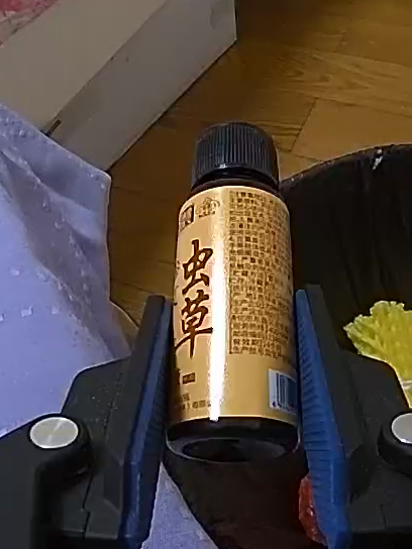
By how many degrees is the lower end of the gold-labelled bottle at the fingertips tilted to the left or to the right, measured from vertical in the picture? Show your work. Ends: lower (232, 460); upper (230, 123)
Result: 0 deg
